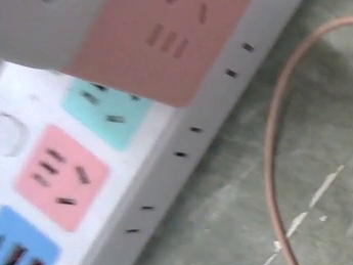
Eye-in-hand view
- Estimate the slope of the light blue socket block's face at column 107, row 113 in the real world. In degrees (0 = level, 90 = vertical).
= 1°.
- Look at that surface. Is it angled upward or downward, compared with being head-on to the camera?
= Up.
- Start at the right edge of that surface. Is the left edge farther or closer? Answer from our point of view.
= Farther.
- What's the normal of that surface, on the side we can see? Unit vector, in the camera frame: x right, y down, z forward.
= (-0.59, -0.13, -0.79)
